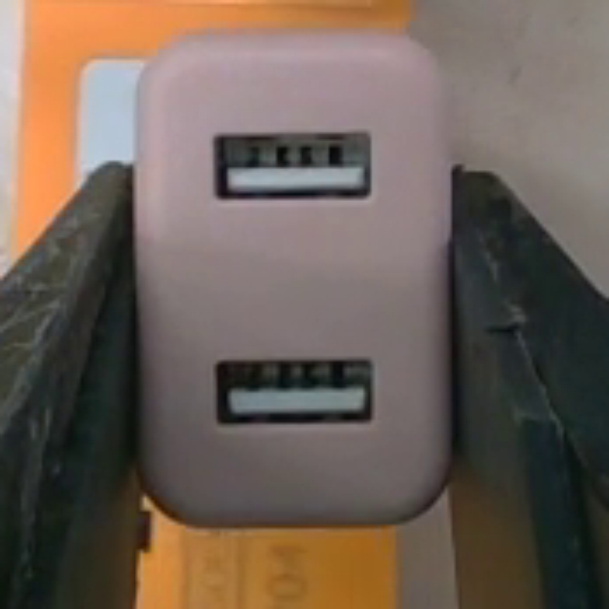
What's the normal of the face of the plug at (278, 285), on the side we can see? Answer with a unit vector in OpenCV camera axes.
(-0.02, 0.13, -0.99)
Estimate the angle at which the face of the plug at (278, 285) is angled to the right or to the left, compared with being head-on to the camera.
left by 2°
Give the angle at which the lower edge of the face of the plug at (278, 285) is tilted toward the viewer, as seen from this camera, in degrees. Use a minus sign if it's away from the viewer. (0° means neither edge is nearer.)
-7
